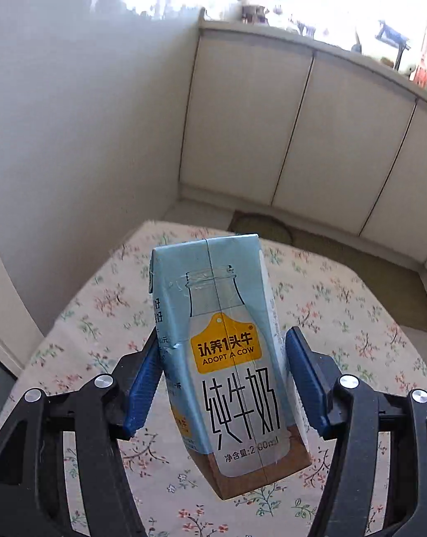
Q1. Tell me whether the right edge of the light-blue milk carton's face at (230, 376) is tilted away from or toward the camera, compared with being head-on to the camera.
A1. away

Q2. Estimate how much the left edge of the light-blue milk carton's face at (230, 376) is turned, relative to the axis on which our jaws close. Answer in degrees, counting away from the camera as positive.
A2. -12

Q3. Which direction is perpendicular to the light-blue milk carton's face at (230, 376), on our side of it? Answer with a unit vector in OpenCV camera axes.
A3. [0.16, -0.27, -0.95]

